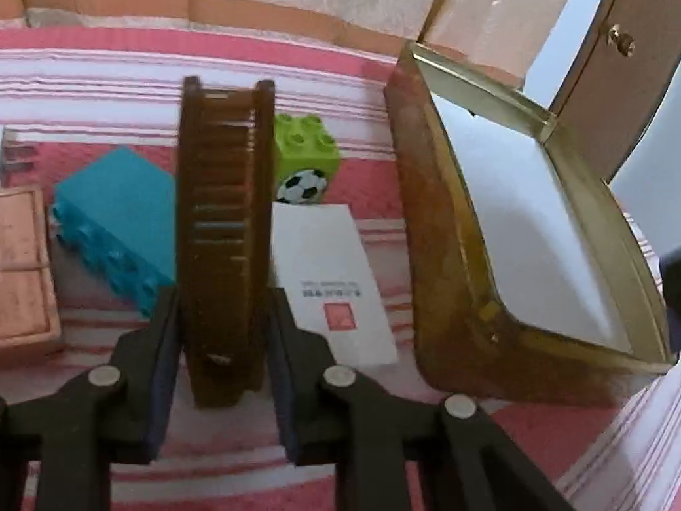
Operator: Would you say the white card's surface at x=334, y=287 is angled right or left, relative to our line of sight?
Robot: Right
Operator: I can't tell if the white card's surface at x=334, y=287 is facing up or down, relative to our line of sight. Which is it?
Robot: Up
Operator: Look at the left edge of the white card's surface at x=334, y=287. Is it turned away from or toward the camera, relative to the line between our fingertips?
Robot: Toward
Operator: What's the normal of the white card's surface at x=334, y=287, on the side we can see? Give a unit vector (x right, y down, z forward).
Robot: [0.39, -0.60, -0.70]
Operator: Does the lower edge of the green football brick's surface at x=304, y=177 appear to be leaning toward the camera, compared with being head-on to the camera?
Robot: No
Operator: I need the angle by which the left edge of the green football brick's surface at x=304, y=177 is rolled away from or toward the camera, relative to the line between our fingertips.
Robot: 13° toward
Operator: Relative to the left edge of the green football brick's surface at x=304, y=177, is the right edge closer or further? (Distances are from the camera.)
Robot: Further
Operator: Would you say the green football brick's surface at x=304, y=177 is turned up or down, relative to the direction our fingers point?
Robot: Down
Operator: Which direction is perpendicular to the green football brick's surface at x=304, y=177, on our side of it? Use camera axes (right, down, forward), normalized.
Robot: [0.41, 0.77, -0.49]
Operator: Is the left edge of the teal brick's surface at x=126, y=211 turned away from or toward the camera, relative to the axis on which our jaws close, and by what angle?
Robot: 9° toward
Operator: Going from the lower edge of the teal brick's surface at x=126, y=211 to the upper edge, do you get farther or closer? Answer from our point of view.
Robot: Farther
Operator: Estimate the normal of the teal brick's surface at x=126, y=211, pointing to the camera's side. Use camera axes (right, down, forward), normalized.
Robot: [0.38, -0.60, -0.71]
